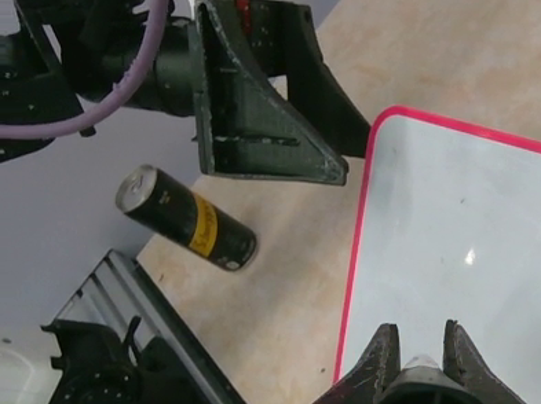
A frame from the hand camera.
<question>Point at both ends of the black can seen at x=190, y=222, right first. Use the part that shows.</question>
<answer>x=250, y=260 and x=123, y=181</answer>
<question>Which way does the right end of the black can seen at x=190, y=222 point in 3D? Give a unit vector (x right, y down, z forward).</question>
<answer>[0.64, 0.51, 0.58]</answer>
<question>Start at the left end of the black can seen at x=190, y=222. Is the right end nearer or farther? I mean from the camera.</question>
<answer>Farther</answer>
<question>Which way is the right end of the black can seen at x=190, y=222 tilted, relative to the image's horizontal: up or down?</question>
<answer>Down</answer>
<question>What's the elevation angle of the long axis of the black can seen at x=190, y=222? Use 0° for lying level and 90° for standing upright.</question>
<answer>87 degrees</answer>
